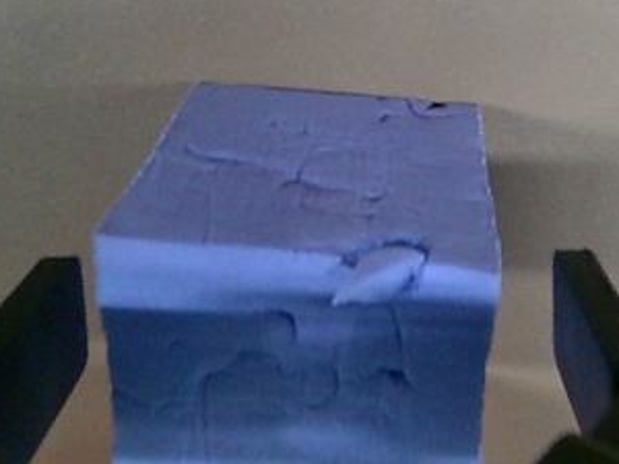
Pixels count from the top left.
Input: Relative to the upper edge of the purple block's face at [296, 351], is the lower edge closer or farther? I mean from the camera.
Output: farther
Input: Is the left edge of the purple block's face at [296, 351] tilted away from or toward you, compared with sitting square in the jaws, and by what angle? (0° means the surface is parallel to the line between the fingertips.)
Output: away by 3 deg
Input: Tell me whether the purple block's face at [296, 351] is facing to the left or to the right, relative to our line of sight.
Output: left
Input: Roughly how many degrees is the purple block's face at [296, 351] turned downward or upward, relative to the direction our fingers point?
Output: down by 7 deg
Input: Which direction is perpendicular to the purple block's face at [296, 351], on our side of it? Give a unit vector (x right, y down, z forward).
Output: x=-0.11, y=0.53, z=-0.84
